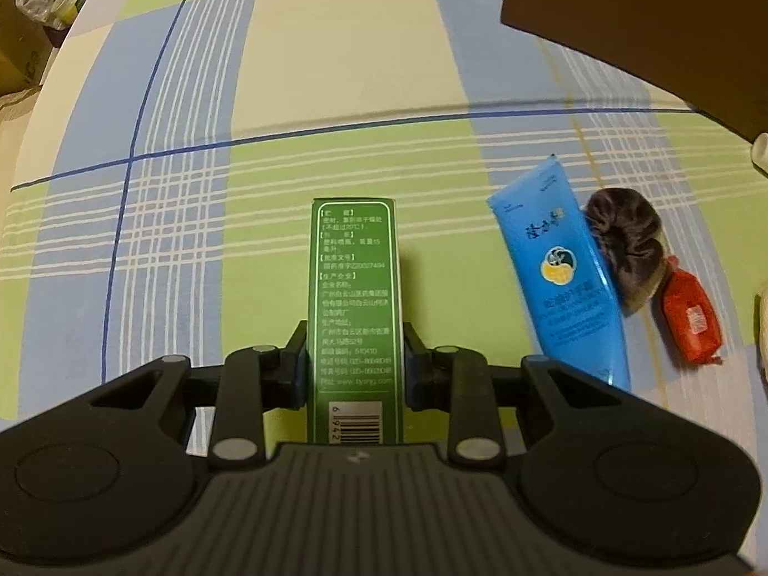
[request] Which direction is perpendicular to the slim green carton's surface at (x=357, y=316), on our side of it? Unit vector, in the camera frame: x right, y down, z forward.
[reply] [0.05, -0.27, -0.96]
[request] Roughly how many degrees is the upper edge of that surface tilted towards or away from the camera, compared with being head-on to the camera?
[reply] away from the camera by 12°
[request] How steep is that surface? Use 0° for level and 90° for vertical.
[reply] 3°
